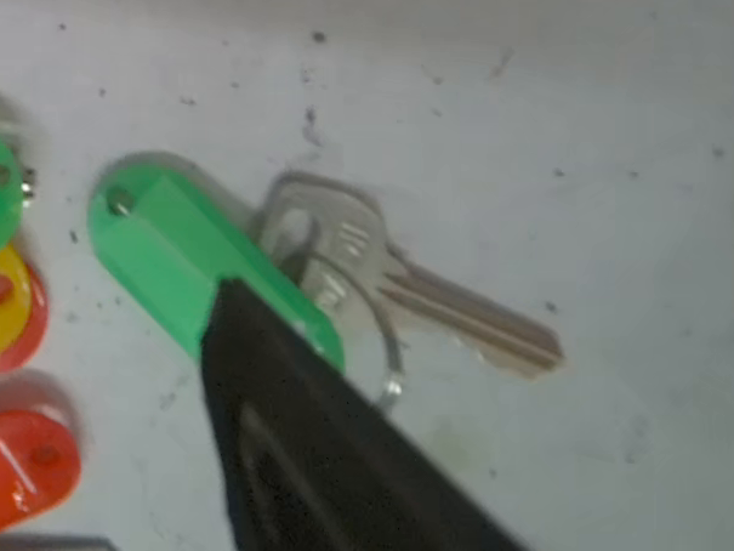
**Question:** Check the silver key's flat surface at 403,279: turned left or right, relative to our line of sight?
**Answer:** Right

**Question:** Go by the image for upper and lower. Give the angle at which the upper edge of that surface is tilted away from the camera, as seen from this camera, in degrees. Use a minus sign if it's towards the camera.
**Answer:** -27

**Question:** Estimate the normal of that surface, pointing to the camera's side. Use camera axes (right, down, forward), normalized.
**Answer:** (0.36, 0.42, -0.83)

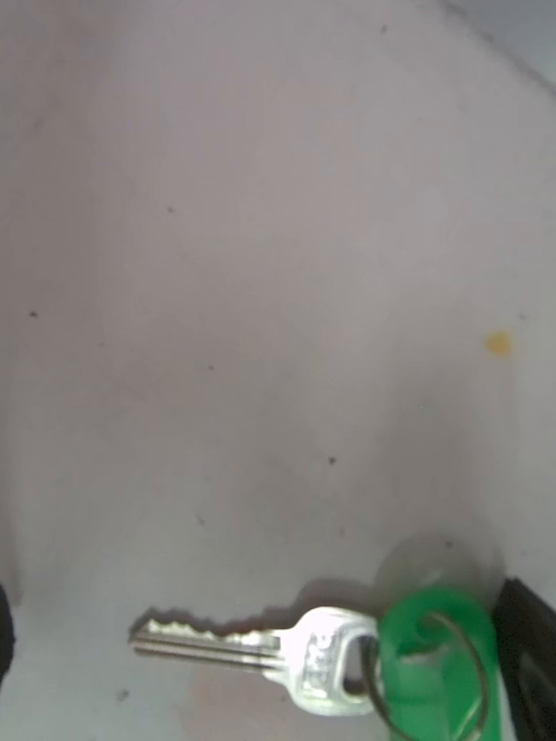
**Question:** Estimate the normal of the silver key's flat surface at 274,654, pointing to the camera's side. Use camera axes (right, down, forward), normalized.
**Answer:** (-0.01, 0.24, -0.97)

